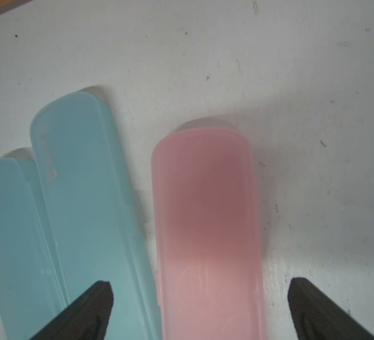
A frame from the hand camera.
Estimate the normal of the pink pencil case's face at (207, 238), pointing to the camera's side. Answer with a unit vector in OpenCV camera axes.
(-0.19, 0.02, -0.98)
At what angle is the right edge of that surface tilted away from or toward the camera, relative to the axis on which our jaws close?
Toward by 13°
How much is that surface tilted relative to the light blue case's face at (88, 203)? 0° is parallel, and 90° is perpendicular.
3°
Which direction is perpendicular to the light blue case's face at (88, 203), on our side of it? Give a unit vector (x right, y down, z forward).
(-0.18, -0.03, -0.98)
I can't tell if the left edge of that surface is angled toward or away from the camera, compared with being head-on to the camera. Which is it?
Away
